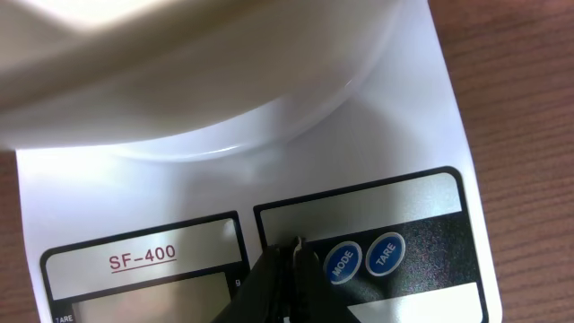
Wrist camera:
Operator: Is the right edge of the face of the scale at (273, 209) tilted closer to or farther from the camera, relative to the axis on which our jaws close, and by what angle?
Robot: Closer by 1 degree.
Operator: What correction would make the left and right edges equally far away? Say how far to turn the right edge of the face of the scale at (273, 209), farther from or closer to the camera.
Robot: Turn it farther from the camera by 5 degrees.
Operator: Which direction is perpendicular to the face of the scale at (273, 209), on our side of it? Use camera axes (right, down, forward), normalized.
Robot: [-0.03, -0.01, -1.00]
